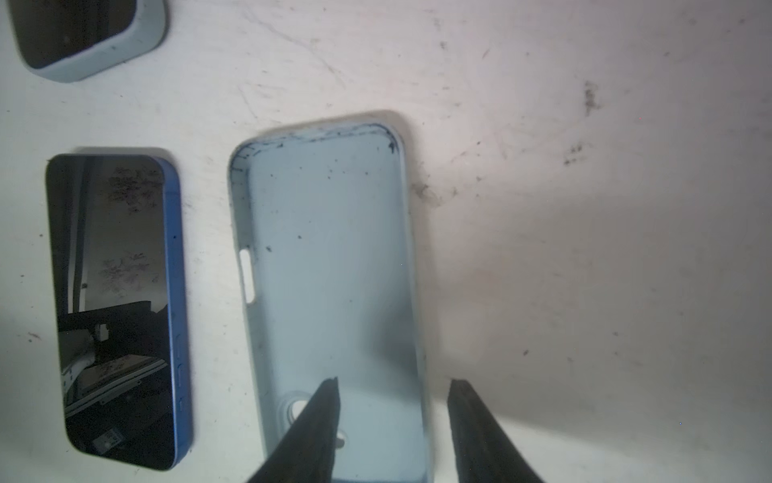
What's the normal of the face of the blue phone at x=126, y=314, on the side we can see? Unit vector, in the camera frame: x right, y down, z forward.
(-0.20, 0.13, -0.97)
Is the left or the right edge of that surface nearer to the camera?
right
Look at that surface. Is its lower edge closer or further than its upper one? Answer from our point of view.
further
